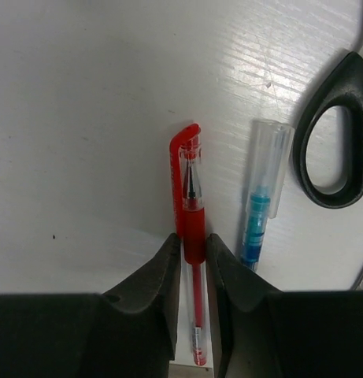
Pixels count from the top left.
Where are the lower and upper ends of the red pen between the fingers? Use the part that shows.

(201, 365) and (182, 124)

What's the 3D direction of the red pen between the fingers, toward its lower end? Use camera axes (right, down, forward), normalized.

(0.08, 0.87, 0.48)

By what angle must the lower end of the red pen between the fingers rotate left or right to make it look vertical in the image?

turn it left by 4°

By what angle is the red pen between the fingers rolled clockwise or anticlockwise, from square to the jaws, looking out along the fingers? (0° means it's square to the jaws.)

anticlockwise by 3°

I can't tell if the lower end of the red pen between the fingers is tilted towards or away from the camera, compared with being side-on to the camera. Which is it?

away from the camera

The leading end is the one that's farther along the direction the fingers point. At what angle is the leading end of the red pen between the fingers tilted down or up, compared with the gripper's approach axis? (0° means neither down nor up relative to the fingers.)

up by 71°

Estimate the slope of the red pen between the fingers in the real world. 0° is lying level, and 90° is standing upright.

0°

